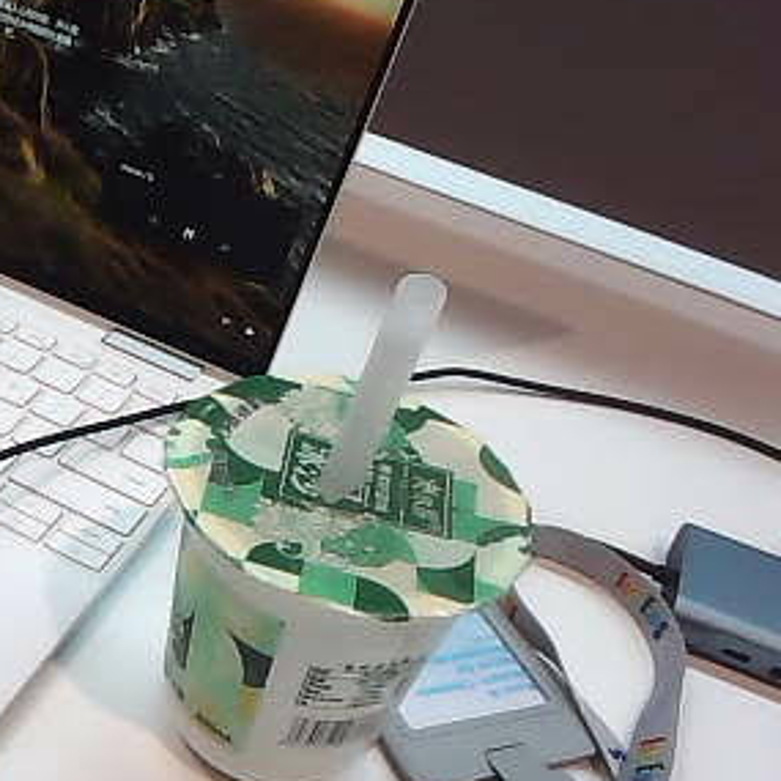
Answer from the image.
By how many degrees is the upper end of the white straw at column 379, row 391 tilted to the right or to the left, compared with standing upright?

1° to the right.

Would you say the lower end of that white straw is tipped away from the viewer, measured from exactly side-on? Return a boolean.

True

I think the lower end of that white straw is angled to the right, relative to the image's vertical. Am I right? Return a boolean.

False

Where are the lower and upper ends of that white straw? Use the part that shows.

column 333, row 505 and column 428, row 274

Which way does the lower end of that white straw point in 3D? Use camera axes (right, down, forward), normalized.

(-0.27, 0.67, 0.69)

